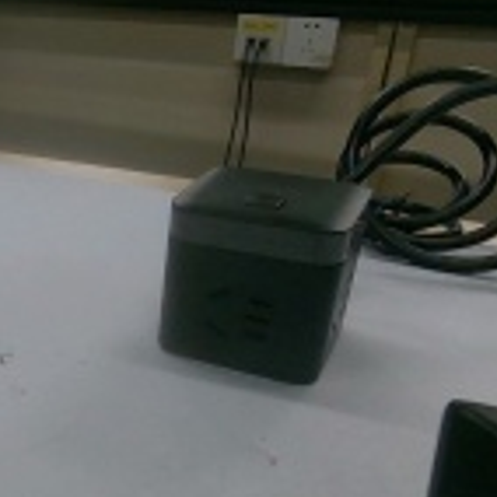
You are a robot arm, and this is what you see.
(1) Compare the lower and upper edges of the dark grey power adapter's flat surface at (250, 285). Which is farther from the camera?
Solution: Lower
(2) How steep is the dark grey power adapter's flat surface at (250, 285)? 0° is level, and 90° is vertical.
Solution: 89°
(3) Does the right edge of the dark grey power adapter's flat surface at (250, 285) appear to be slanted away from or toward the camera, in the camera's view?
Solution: Toward
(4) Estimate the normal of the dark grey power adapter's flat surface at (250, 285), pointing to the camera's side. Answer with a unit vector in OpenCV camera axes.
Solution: (-0.23, 0.29, -0.93)
